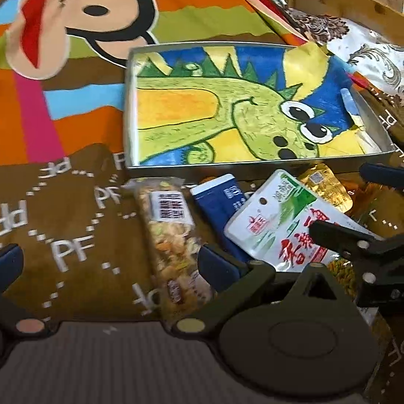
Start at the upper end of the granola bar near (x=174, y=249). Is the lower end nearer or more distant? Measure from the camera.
nearer
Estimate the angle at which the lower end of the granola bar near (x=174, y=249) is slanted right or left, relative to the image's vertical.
right by 11 degrees
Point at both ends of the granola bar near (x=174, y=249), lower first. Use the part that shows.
(x=187, y=324) and (x=157, y=173)
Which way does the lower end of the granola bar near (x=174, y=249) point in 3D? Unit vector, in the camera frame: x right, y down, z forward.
(0.26, 0.76, -0.59)
